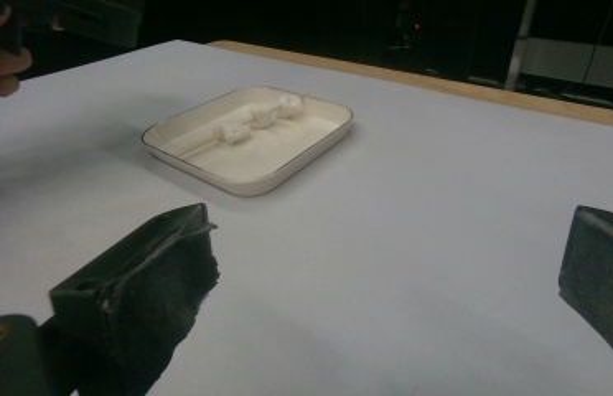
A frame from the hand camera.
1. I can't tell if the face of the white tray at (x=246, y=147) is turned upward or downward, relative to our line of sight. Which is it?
Upward
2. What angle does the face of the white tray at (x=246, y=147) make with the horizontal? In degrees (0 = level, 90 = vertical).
0 degrees
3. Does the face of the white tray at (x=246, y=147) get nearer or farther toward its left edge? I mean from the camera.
Farther
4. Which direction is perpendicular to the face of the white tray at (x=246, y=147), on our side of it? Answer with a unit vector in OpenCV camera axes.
x=-0.10, y=-0.79, z=-0.60
